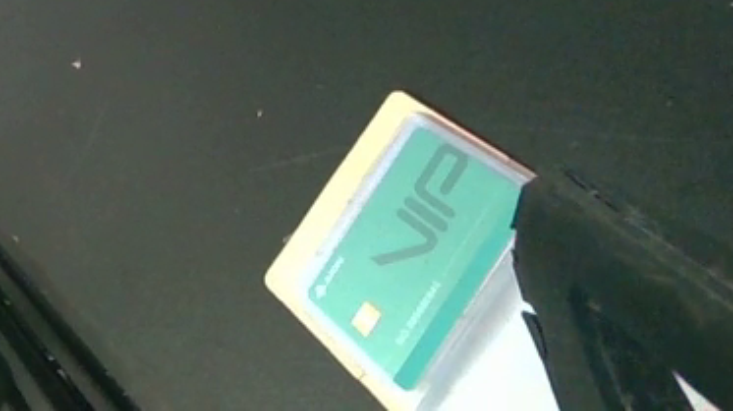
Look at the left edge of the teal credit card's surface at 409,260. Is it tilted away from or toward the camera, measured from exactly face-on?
away from the camera
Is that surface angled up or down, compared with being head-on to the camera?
up
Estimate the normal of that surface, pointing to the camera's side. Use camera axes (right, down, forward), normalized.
(-0.45, -0.25, -0.85)
